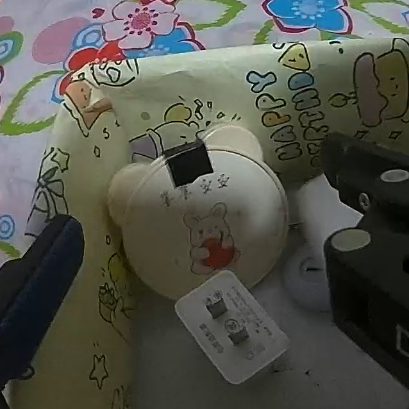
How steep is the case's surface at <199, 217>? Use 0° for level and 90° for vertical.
49 degrees

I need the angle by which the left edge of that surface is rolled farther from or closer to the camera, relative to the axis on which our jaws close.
Closer by 17 degrees

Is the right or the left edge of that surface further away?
Right

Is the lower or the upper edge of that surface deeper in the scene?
Lower

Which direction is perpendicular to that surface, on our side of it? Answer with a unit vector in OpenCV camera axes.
[0.25, 0.28, -0.93]

